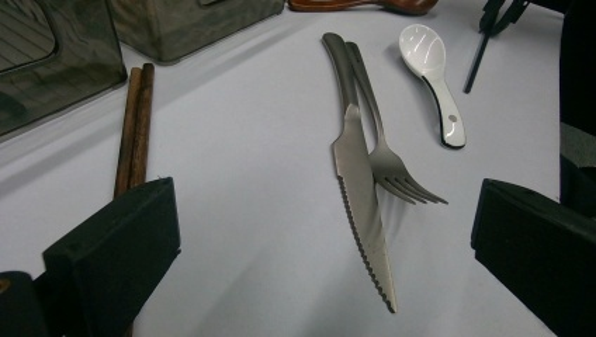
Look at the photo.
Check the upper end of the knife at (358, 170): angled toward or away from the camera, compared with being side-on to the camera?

Away.

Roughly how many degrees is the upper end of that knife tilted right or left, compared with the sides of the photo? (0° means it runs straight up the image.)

8 degrees left.

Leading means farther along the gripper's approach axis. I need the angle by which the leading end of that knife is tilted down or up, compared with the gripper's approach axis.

33 degrees up.

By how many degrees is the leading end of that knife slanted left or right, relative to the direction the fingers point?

1 degree right.

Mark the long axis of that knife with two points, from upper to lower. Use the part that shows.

(338, 30) and (377, 313)

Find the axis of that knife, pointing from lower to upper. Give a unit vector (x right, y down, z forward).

[0.02, -0.77, 0.64]

